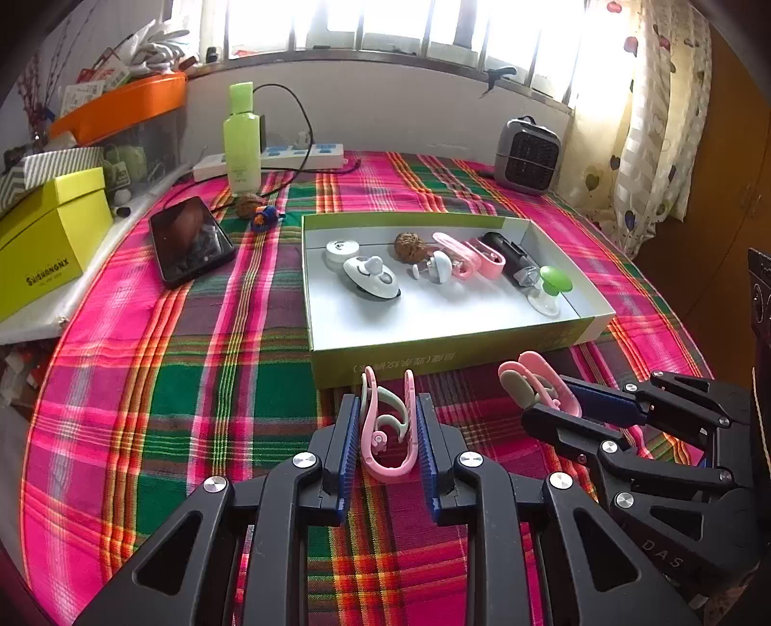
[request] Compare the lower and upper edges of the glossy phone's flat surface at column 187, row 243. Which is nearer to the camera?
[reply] lower
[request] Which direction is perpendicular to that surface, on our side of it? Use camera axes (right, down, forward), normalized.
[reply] [0.14, -0.66, -0.74]
